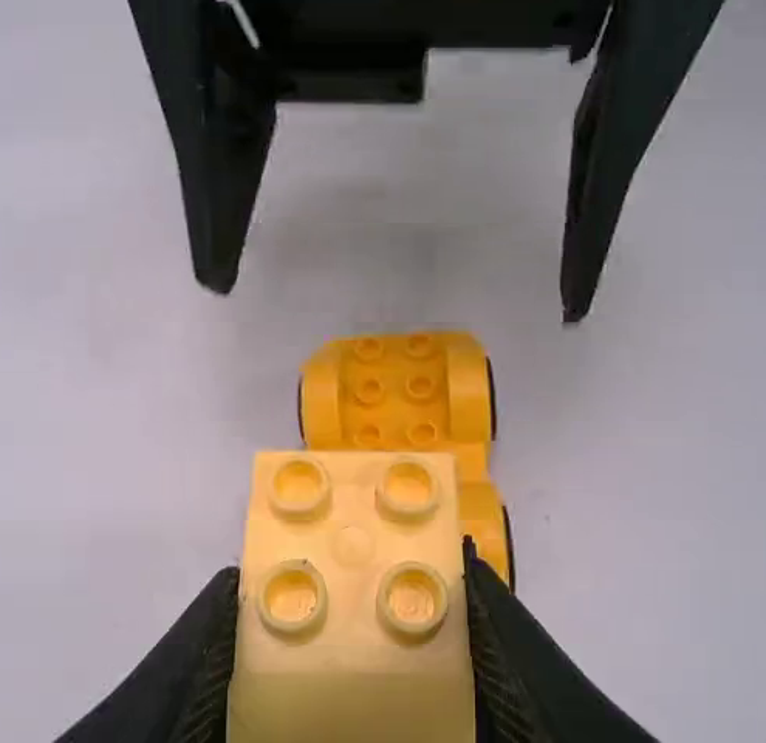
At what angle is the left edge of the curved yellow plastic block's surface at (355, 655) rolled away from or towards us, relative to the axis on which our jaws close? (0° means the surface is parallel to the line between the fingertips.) 0 degrees.
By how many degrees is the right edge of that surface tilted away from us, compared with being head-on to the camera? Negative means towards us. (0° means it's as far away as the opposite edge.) 0
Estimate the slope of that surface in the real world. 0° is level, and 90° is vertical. 10 degrees.
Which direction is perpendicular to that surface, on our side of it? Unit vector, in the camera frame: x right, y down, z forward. [0.04, -0.47, -0.88]
